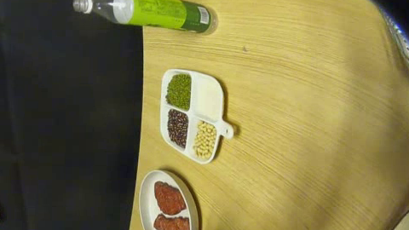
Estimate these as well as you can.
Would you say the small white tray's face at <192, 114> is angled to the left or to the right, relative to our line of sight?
Left.
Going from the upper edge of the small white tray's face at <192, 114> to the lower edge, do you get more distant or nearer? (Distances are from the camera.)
More distant.
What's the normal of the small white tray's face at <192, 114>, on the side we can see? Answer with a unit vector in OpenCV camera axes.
[-0.74, 0.08, -0.67]
